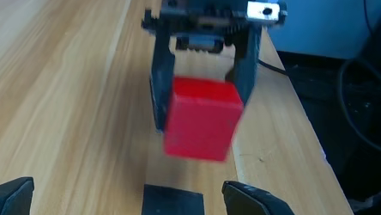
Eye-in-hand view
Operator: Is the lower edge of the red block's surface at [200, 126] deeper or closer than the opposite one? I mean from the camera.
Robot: deeper
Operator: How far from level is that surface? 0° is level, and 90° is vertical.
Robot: 81°
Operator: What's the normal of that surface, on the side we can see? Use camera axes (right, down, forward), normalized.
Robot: [0.02, 0.41, -0.91]
